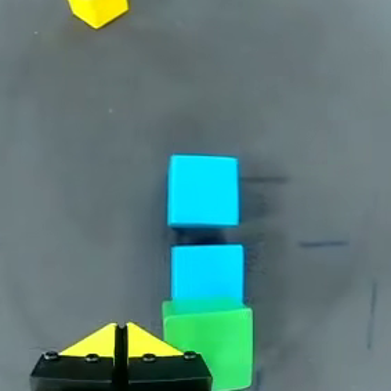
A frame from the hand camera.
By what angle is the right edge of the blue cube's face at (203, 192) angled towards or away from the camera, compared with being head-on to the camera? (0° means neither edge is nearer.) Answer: Away from the camera by 9°.
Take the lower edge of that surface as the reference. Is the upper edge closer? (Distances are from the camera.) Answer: No.
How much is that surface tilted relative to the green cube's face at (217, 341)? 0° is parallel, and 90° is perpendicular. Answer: 3°.
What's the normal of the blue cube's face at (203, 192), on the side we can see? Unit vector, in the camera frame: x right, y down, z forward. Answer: [0.12, -0.16, -0.98]
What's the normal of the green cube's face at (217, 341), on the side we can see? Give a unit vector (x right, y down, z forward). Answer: [0.08, -0.19, -0.98]
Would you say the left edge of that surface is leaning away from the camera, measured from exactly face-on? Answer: No.
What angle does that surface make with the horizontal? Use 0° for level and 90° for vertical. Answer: 3°.
